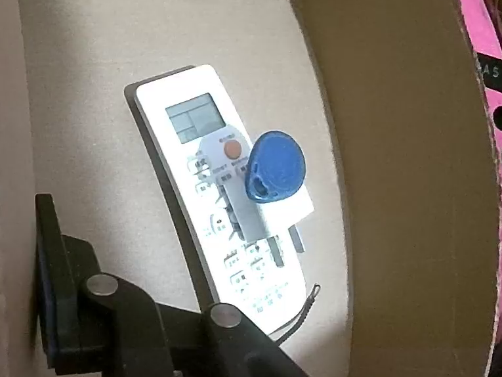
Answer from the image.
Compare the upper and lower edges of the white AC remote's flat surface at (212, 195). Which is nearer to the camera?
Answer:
the lower edge
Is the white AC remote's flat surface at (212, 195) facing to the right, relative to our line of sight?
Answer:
yes
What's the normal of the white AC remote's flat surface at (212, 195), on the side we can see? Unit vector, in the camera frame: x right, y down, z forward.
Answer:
[0.52, -0.21, -0.83]
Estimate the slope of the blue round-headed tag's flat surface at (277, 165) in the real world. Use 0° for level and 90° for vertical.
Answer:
8°
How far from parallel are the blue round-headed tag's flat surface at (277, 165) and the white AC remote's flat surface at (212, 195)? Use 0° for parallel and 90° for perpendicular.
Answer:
6°
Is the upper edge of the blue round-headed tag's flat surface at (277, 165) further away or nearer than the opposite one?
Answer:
further away
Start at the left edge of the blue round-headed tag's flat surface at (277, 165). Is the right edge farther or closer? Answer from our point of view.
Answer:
farther
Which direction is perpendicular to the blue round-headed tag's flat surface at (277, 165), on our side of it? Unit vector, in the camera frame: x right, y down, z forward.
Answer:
[0.44, -0.26, -0.86]
